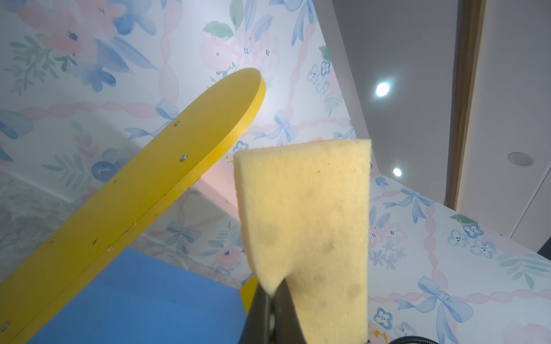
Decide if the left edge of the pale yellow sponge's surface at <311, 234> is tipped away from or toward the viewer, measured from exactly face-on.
Toward the viewer
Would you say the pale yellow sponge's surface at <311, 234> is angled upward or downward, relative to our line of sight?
Downward
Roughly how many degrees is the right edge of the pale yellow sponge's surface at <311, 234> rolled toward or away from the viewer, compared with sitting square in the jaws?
Away from the viewer by 17 deg
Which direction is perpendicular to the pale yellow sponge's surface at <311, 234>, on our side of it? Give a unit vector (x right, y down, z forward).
[0.32, 0.13, -0.94]
